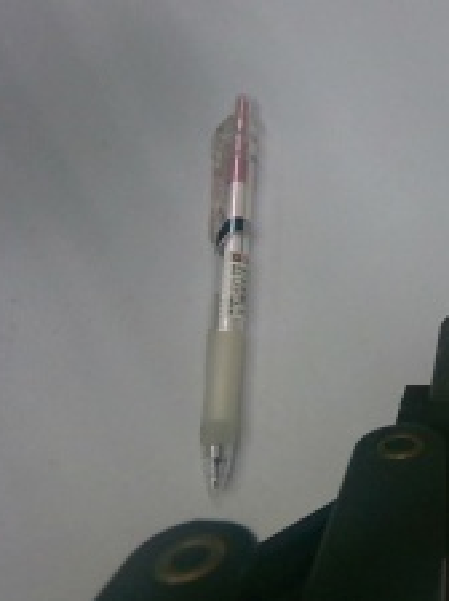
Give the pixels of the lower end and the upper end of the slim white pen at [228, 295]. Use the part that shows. [220, 492] and [236, 96]
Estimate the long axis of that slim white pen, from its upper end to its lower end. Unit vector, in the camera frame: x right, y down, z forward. [-0.04, 0.96, -0.28]
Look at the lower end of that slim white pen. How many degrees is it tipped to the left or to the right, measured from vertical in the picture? left by 2 degrees
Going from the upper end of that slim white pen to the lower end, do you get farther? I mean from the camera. no
